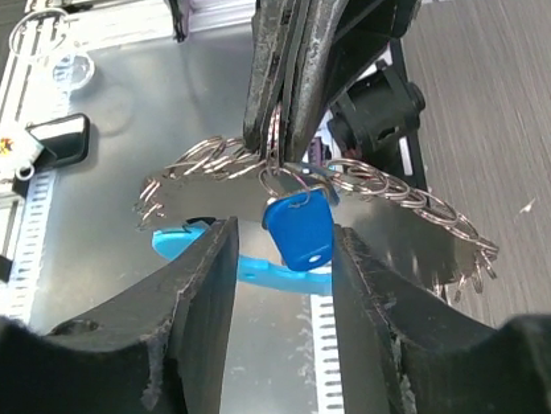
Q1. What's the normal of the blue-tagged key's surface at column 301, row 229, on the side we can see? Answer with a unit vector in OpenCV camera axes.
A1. x=-0.04, y=0.34, z=-0.94

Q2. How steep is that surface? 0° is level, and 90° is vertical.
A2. 45°

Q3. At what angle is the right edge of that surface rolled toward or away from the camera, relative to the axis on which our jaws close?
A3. 0°

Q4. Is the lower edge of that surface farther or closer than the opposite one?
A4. farther

